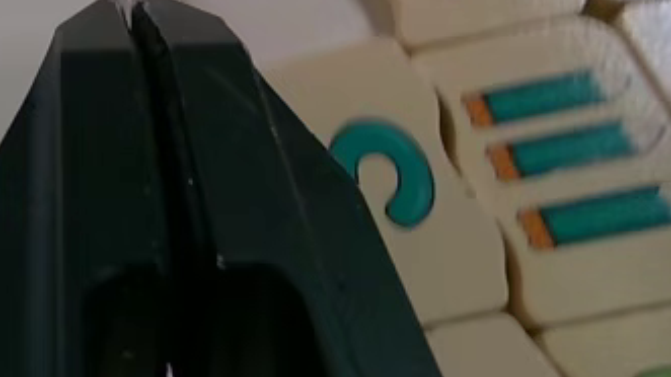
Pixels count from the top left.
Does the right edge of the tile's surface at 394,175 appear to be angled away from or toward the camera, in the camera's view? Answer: away
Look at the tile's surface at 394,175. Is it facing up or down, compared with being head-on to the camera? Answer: up
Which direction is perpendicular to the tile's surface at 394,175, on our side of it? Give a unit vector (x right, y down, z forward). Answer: (0.14, -0.29, -0.95)
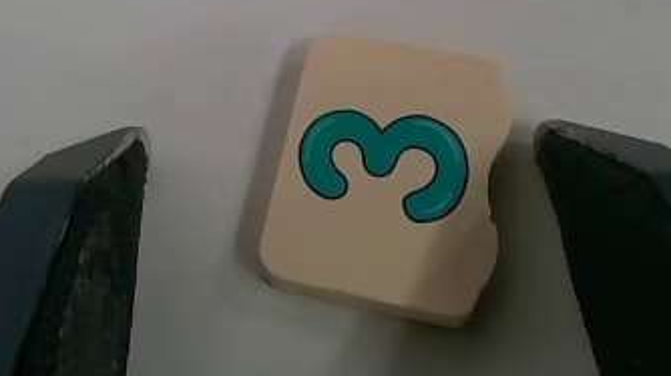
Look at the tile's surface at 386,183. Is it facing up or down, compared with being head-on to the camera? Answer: up
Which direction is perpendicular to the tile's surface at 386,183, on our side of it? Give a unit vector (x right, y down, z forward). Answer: (0.06, -0.36, -0.93)
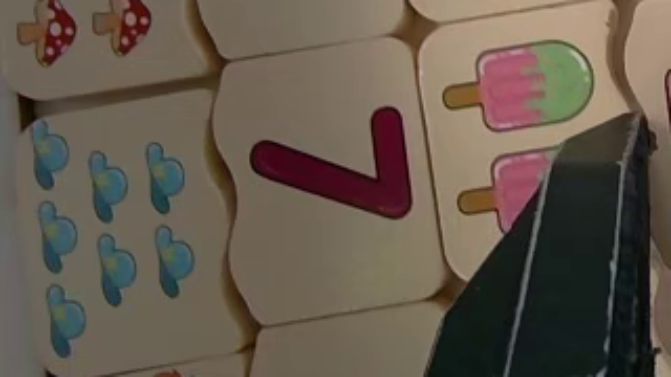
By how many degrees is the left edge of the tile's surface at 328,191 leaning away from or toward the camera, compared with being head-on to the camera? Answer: away by 25 deg
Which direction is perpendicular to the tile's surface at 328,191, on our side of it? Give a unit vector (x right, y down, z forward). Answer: (-0.41, 0.08, -0.91)
